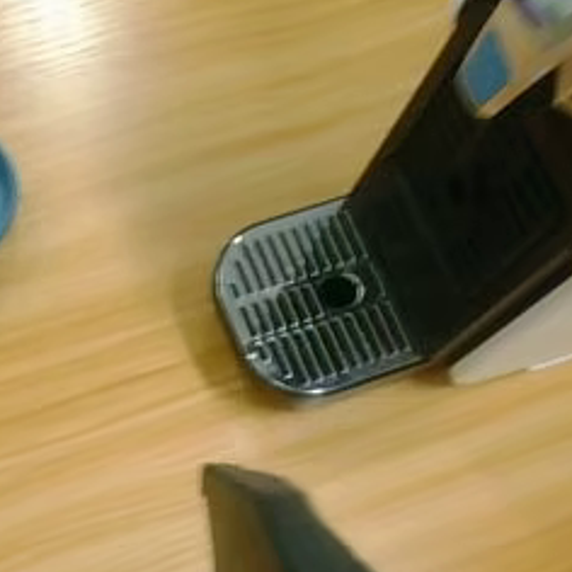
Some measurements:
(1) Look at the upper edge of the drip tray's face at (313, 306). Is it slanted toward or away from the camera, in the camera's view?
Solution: Away
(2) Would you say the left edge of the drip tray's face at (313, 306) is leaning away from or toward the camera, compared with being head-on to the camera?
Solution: Toward
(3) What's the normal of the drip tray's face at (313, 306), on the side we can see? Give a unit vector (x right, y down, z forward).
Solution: x=0.30, y=-0.47, z=-0.83
